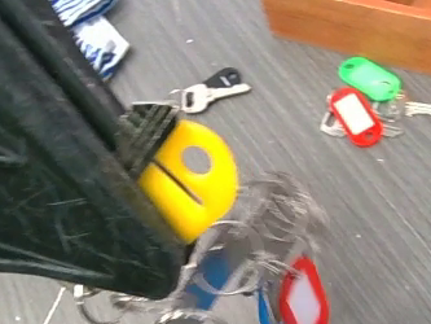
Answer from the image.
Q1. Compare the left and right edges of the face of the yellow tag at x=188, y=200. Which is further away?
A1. the left edge

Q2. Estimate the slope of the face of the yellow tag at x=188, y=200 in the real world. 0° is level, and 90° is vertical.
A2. 51°

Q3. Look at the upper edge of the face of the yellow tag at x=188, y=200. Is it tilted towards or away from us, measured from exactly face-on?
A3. towards us

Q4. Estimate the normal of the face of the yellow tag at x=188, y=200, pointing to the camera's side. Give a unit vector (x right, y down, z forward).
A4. (-0.16, 0.32, -0.93)

